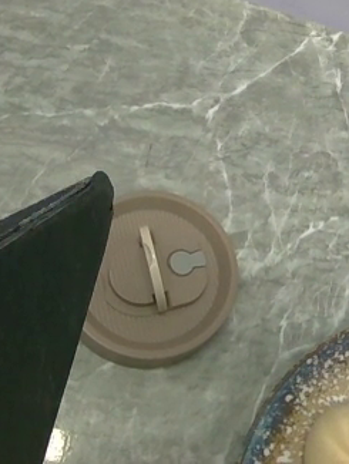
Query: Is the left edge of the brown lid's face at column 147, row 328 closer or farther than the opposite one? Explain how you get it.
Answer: Normal (right, down, forward): (0.27, -0.36, -0.89)
Result: Closer
